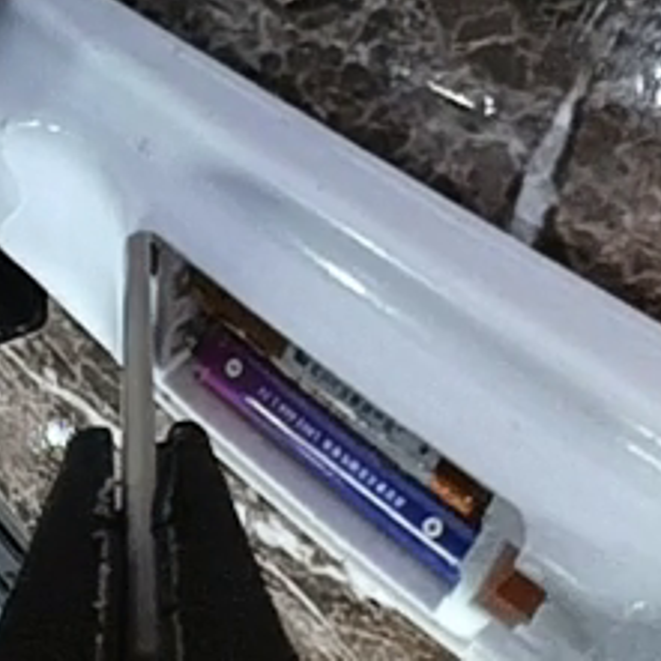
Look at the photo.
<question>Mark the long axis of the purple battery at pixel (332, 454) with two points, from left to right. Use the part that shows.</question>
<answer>(197, 341) and (470, 562)</answer>
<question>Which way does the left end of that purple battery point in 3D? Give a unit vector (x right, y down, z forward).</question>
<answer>[-0.74, -0.57, 0.35]</answer>
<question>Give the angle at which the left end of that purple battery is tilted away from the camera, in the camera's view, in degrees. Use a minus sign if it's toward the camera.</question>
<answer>17</answer>
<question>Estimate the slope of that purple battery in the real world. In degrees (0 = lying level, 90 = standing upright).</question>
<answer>1 degree.</answer>
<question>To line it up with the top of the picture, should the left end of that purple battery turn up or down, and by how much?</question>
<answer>Turn it down by 39 degrees.</answer>
